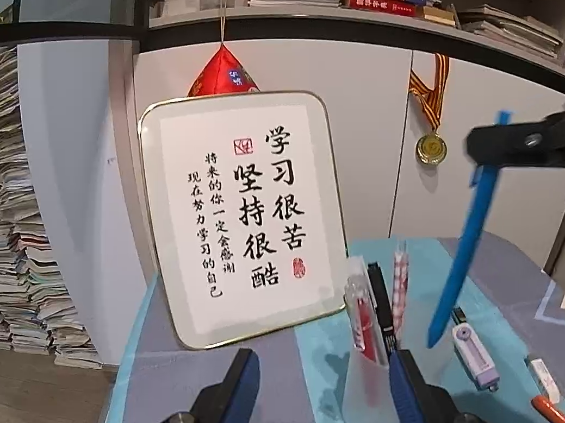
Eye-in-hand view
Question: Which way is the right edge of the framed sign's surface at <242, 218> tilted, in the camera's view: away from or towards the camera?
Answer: Away.

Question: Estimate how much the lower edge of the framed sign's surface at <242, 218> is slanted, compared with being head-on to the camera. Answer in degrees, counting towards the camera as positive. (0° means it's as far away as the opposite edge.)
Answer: 2

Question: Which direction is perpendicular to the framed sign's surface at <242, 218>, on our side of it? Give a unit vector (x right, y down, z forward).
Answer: [0.31, -0.05, -0.95]

